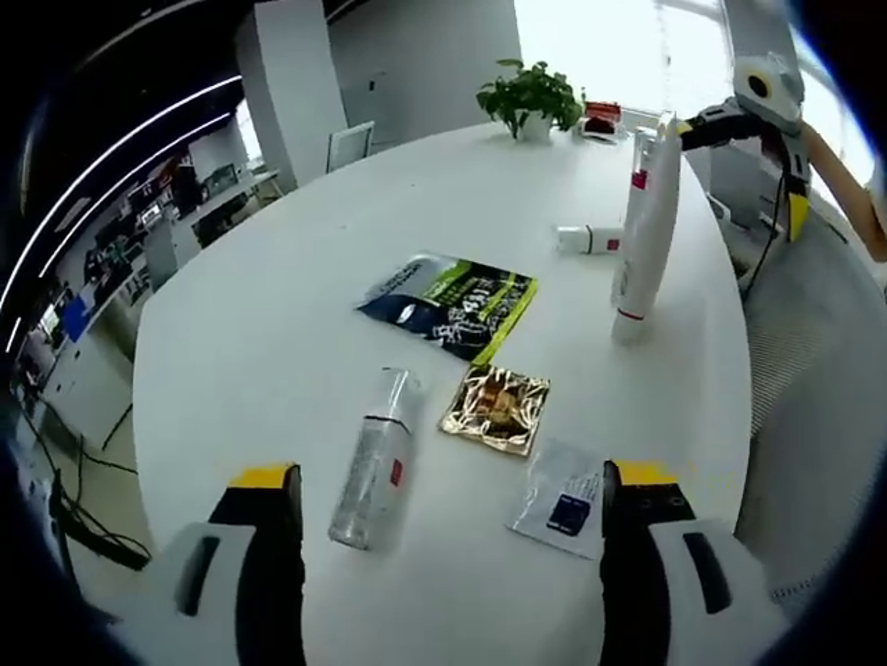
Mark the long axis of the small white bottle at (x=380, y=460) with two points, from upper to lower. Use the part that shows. (x=406, y=370) and (x=357, y=548)
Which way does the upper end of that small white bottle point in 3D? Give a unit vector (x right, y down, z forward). [0.17, -0.72, 0.67]
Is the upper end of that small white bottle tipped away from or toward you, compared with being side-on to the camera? away from me
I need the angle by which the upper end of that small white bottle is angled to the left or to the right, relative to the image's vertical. to the right by 15 degrees
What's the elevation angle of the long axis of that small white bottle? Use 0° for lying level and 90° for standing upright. 0 degrees
